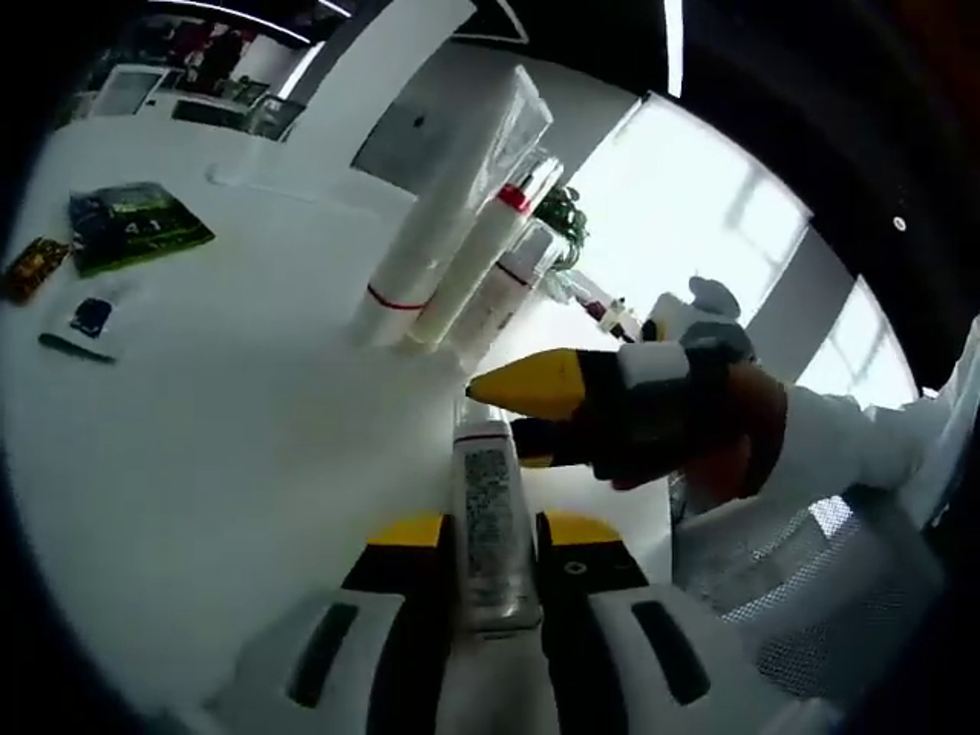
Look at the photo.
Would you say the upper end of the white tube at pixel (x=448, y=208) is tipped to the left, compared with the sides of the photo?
no
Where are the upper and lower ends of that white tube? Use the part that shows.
(x=546, y=84) and (x=368, y=347)
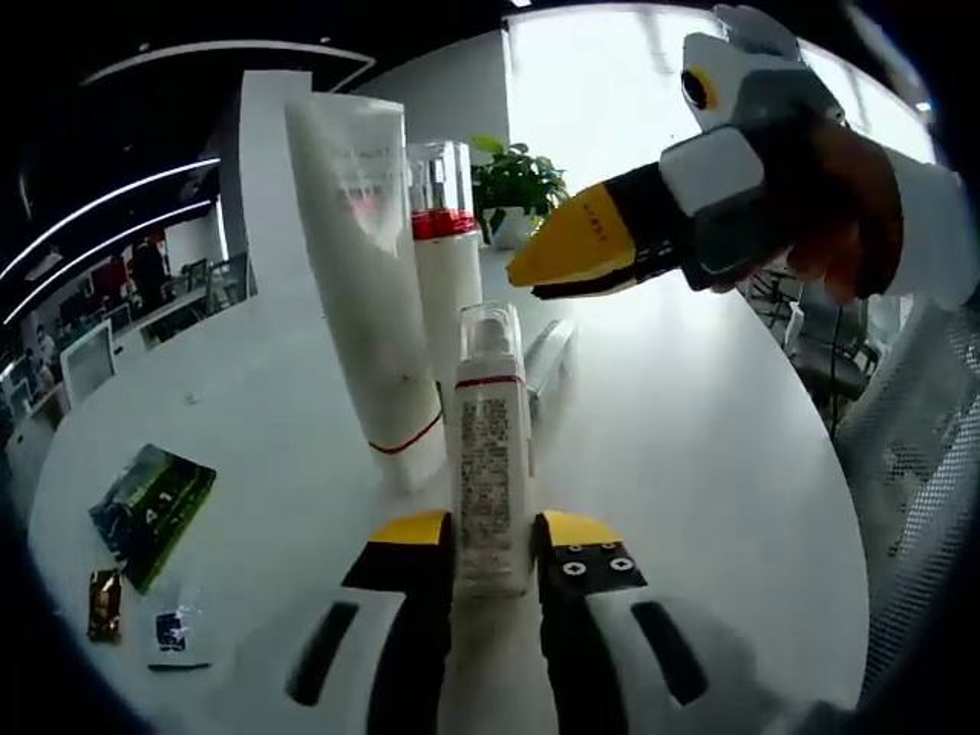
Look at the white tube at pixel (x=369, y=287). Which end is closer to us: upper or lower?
upper
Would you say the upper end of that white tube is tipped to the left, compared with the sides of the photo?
yes
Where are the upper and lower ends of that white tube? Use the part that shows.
(x=343, y=88) and (x=425, y=485)
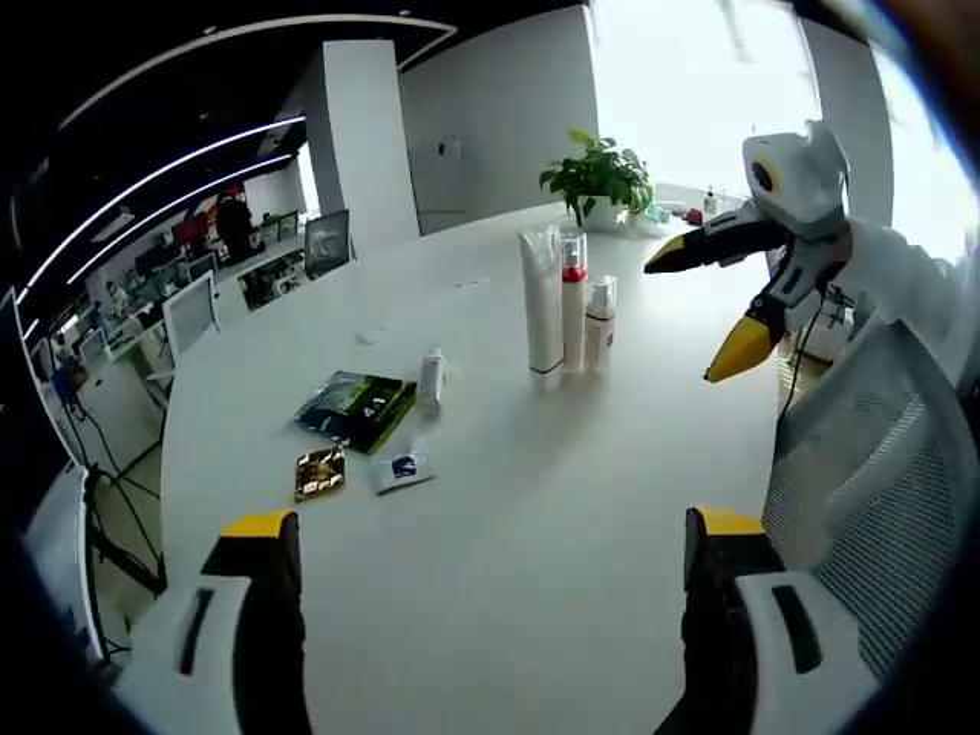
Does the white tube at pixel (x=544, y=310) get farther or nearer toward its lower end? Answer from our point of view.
farther
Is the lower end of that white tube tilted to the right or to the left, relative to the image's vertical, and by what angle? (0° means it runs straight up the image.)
right by 3°
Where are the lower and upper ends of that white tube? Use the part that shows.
(x=546, y=389) and (x=539, y=230)
